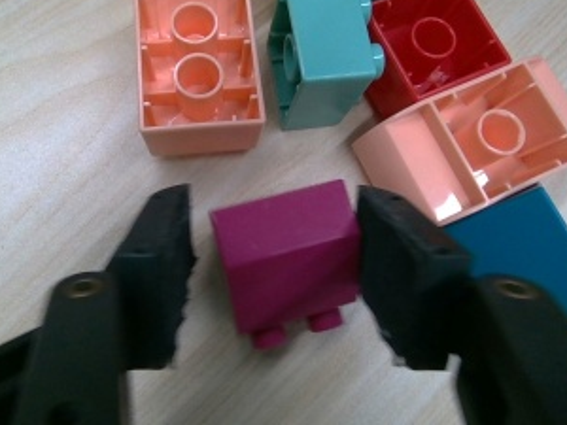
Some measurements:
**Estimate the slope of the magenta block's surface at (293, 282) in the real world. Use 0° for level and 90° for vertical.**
41°

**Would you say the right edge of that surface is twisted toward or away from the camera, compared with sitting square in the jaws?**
Away

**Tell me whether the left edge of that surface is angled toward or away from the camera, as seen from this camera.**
Toward

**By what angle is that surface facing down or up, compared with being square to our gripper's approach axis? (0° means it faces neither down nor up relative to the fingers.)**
11° down

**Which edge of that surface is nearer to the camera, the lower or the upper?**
Upper

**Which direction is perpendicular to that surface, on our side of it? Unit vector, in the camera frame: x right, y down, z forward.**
x=0.28, y=0.49, z=-0.83

